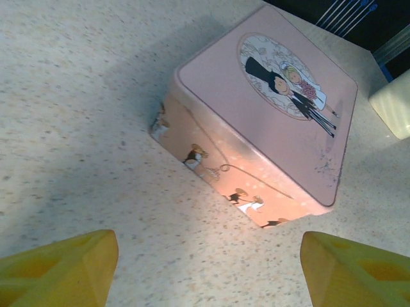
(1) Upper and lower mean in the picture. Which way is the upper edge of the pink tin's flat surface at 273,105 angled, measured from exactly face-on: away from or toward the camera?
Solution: Away from the camera.
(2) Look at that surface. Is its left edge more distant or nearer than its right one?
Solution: Nearer.
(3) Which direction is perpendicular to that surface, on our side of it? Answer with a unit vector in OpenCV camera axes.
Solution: (0.44, -0.44, -0.78)
